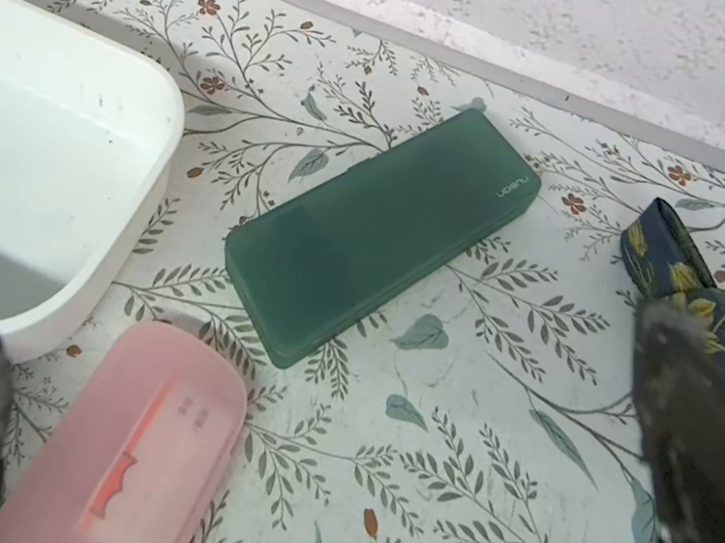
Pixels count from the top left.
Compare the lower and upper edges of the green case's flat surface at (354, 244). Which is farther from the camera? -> The upper edge.
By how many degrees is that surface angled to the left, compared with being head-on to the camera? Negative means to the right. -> -12
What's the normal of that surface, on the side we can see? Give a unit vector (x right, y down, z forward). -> x=0.19, y=-0.38, z=-0.91
